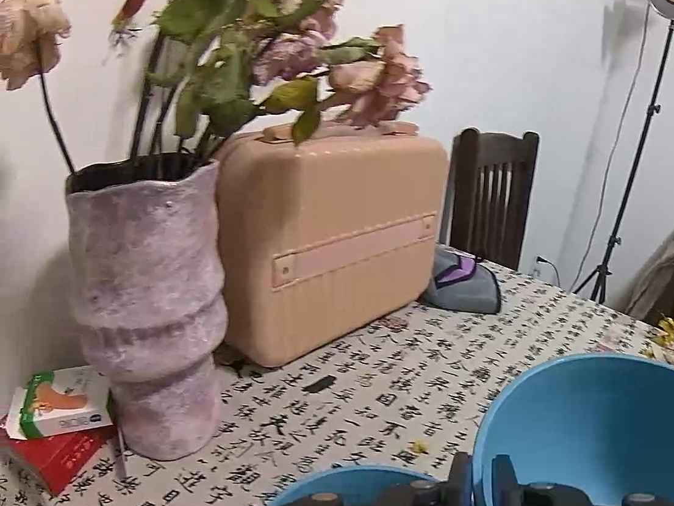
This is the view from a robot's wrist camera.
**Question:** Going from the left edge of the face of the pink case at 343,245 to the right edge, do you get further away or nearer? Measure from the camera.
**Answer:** further away

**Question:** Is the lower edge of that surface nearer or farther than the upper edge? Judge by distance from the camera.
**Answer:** farther

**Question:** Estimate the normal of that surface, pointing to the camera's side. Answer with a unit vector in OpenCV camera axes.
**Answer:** x=0.68, y=0.29, z=-0.67

